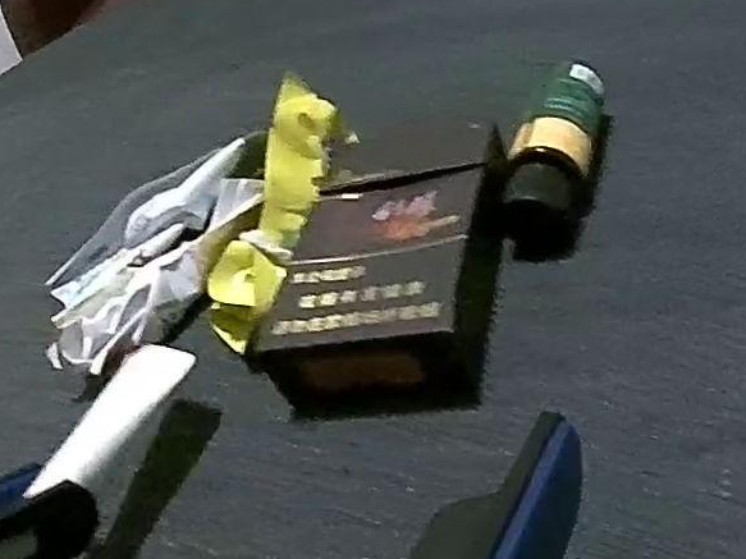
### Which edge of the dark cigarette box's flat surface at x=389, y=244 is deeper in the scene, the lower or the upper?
Upper

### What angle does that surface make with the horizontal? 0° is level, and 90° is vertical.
2 degrees

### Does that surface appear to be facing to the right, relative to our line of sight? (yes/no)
No

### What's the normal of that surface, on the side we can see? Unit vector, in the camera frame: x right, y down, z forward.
(-0.40, -0.70, -0.60)

